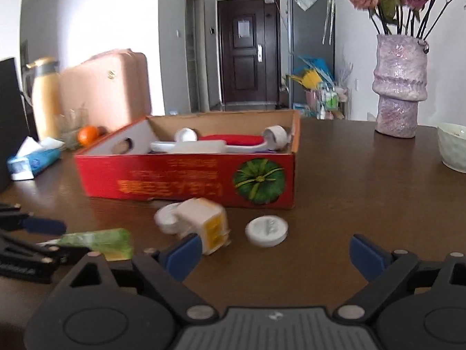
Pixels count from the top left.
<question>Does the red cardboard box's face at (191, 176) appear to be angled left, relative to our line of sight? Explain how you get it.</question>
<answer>Normal (right, down, forward): (-0.22, 0.48, -0.85)
Result: yes</answer>
